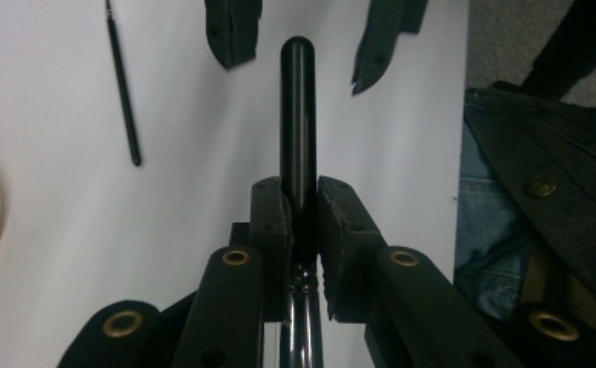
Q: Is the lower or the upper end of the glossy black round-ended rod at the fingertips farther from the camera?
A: the upper end
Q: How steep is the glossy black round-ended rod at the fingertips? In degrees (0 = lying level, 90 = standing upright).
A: 12 degrees
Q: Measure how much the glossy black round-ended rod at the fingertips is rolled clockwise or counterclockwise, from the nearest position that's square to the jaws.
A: counterclockwise by 2 degrees
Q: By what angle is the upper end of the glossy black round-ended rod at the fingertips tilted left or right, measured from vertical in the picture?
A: left by 2 degrees
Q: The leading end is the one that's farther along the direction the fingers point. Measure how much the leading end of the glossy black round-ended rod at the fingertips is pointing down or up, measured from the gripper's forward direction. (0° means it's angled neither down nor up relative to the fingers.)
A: up by 68 degrees
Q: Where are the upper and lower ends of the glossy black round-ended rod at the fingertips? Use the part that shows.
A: 294,37 and 303,261
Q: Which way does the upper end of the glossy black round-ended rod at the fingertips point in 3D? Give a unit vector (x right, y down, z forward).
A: (-0.04, -1.00, 0.08)
